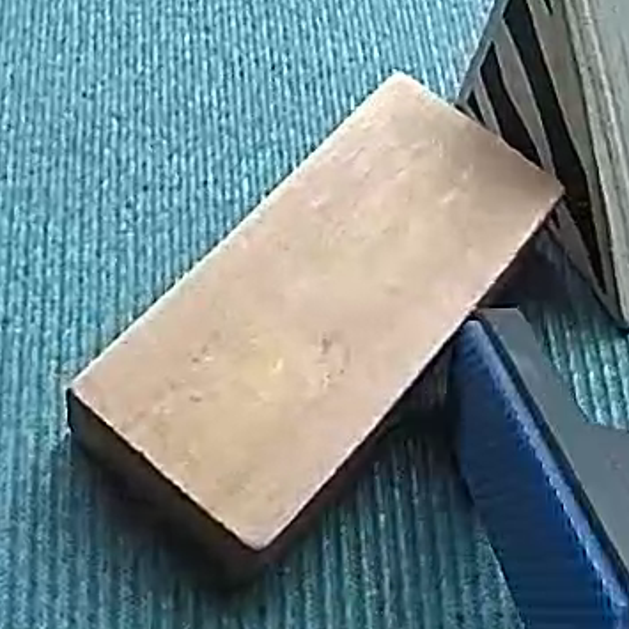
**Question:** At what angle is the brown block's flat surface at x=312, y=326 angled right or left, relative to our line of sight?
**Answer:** right by 11 deg

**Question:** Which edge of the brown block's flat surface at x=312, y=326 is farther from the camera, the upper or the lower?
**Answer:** upper

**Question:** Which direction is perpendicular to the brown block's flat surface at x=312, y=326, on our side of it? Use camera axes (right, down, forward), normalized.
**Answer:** (0.17, -0.40, -0.90)

